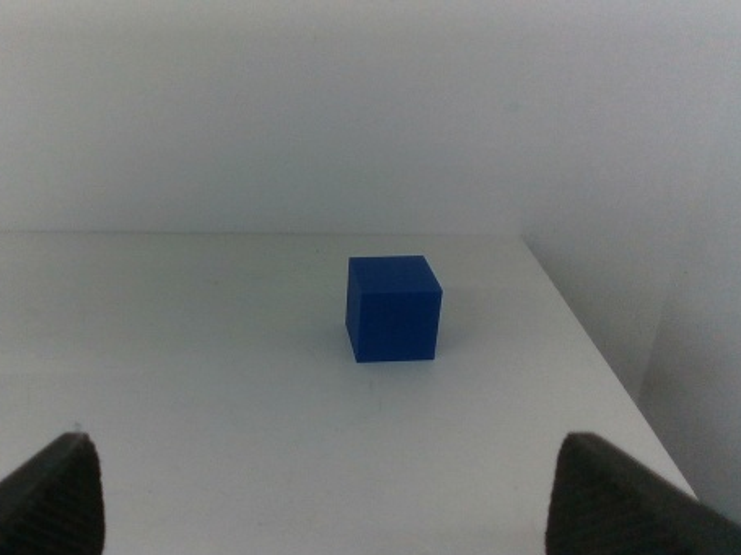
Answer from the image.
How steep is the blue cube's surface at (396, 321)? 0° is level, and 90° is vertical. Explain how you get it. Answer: Normal (right, down, forward): (0.15, 0.50, -0.85)
Up: (0.08, -0.89, -0.44)
Result: 87°
